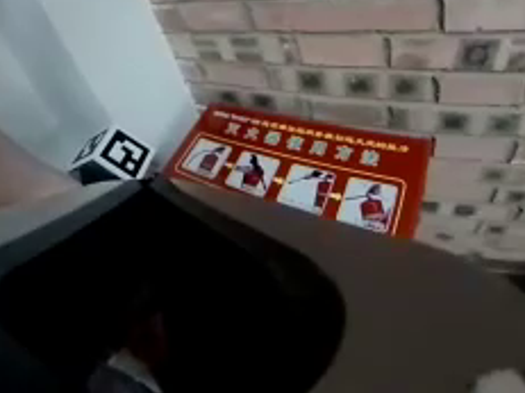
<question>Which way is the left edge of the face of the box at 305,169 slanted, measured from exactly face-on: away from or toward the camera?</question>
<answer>Away.</answer>
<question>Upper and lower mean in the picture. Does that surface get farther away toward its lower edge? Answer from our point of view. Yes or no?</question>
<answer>No.</answer>
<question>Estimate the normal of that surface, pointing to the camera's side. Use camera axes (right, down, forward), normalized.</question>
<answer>x=-0.22, y=-0.44, z=-0.87</answer>
